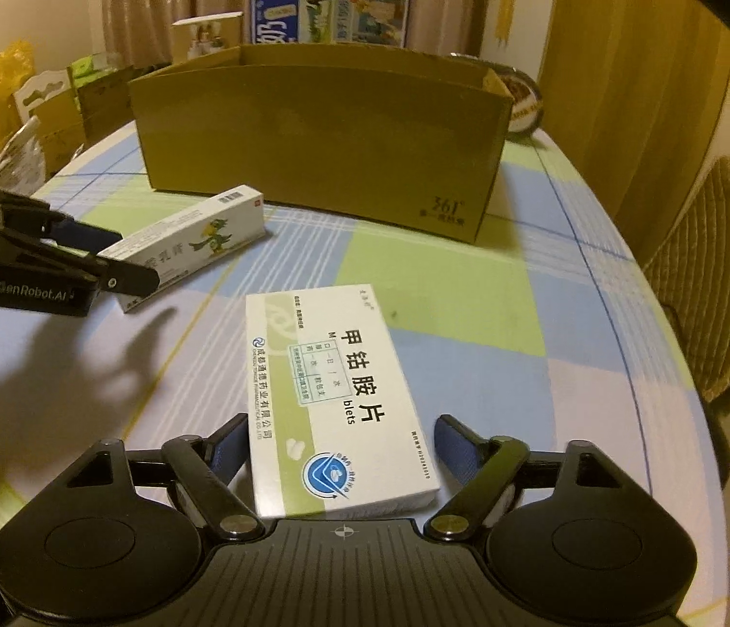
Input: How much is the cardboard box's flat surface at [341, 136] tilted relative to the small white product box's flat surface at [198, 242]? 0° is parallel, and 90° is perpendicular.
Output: 60°
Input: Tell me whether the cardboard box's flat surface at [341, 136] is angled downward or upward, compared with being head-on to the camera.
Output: down
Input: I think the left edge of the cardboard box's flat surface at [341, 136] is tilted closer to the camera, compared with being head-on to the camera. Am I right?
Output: no
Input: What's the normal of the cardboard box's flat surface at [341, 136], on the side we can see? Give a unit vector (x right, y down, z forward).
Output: [-0.25, 0.70, -0.67]
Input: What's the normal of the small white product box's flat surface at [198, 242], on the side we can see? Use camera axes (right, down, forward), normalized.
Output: [0.72, 0.53, -0.45]
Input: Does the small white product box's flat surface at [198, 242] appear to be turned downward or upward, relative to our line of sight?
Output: down
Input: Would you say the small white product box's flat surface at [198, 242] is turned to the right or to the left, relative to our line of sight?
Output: right
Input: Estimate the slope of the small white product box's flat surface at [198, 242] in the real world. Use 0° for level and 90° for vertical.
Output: 88°
